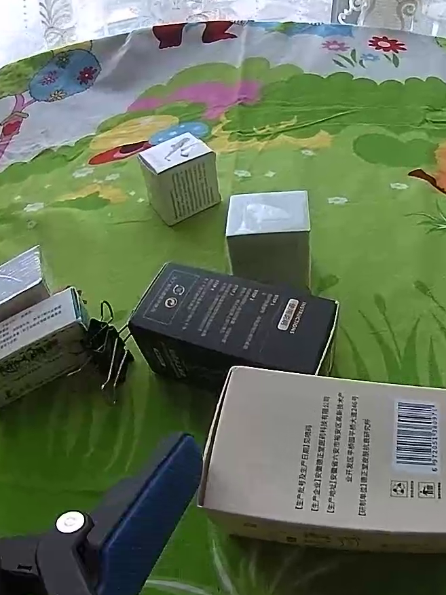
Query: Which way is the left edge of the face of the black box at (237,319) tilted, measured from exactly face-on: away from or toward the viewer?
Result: away
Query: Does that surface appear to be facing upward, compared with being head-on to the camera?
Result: yes
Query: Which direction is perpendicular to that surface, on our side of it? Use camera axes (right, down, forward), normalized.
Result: [-0.16, -0.63, -0.76]
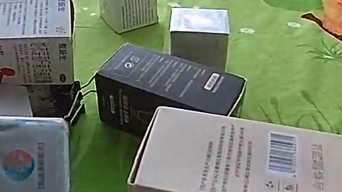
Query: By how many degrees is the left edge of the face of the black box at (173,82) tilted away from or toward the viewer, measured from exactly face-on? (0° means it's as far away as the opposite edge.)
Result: 2° toward
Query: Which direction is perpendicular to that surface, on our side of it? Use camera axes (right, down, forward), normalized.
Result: [0.02, -0.75, -0.66]
